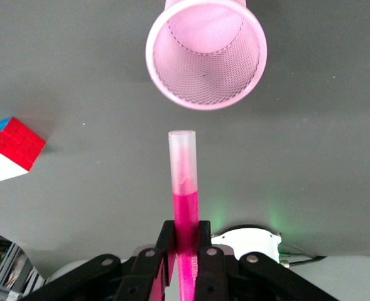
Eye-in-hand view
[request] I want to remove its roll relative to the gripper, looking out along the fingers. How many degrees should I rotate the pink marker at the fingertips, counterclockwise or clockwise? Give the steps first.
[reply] Ends: lower (190,300); upper (180,131)
Axis, upper to lower (right, down, forward): (0.05, 0.98, 0.19)
Fingers: (0.08, -0.08, 0.99)
Result: Turn it 1 degree clockwise
